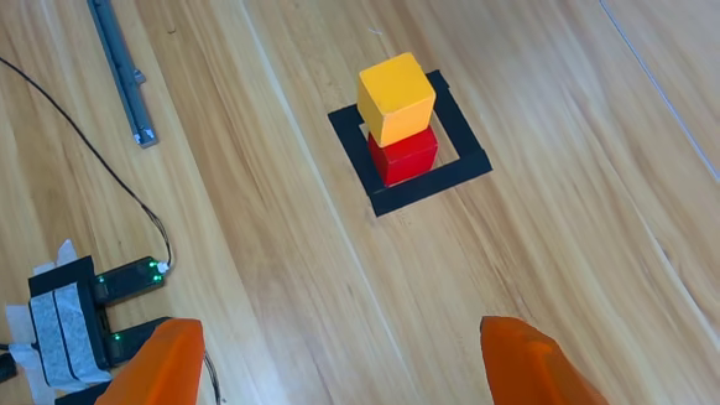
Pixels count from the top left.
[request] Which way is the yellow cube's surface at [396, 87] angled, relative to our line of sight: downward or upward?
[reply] up
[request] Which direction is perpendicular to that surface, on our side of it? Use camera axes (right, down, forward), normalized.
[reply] [-0.03, -0.41, -0.91]
